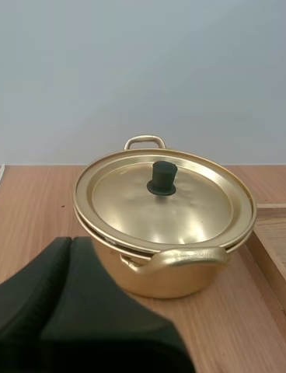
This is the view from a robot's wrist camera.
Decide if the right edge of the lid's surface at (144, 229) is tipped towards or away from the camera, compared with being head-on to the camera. Away
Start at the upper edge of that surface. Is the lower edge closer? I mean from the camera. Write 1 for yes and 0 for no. 1
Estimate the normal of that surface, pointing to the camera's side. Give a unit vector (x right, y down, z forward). [0.10, -0.84, -0.53]
